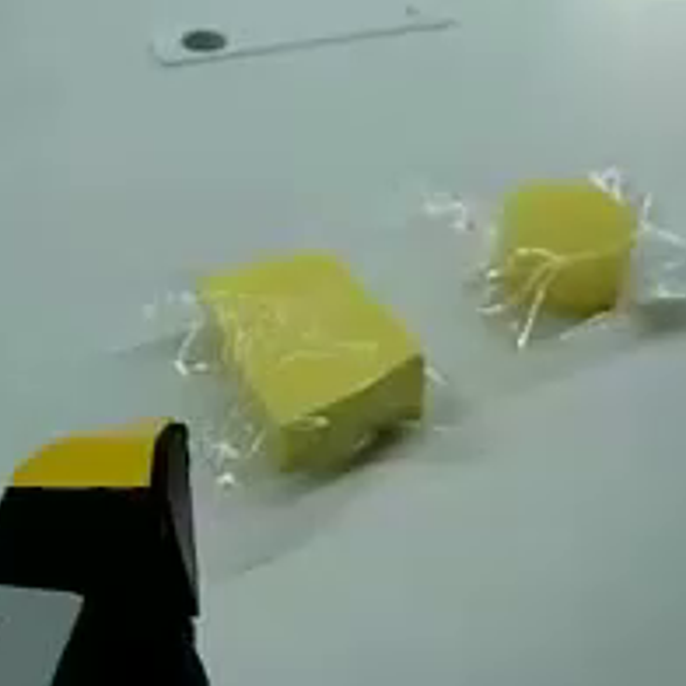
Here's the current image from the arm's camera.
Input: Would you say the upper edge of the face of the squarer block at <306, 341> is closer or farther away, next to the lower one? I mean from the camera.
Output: Farther away
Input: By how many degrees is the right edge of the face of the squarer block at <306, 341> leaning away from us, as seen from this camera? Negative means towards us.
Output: 2
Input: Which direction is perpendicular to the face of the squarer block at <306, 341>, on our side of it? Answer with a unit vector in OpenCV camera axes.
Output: [0.05, -0.67, -0.74]
